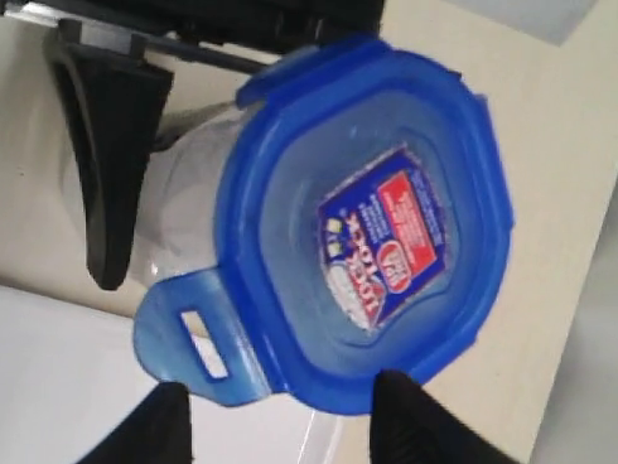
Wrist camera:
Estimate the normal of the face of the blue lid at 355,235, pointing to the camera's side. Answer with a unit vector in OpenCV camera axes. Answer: [0.56, 0.09, -0.83]
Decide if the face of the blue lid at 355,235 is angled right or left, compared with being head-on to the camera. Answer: right
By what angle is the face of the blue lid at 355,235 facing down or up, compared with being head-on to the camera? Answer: 7° down
